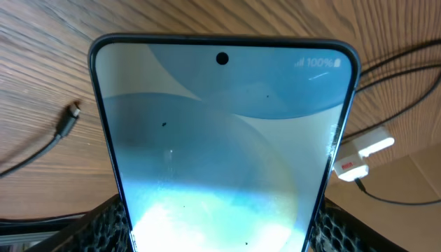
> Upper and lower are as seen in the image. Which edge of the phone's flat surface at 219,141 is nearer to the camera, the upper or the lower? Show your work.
Normal (right, down, forward): x=-0.04, y=0.41, z=-0.91
Result: Upper.
